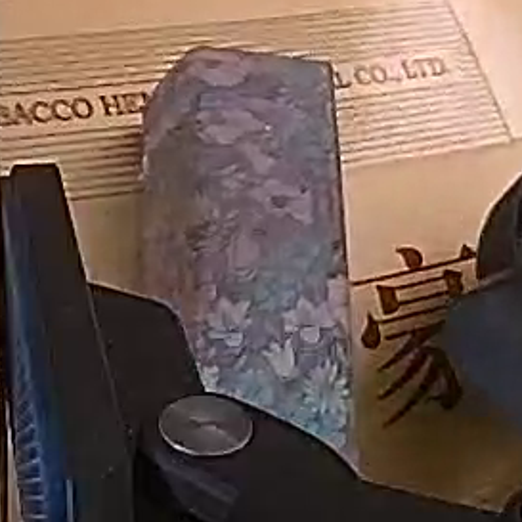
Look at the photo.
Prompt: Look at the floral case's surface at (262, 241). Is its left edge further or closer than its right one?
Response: closer

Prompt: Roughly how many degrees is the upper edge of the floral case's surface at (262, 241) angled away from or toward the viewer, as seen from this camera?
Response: 19 deg away from the viewer

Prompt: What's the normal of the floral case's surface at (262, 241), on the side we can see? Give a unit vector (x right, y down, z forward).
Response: (0.43, -0.29, -0.86)

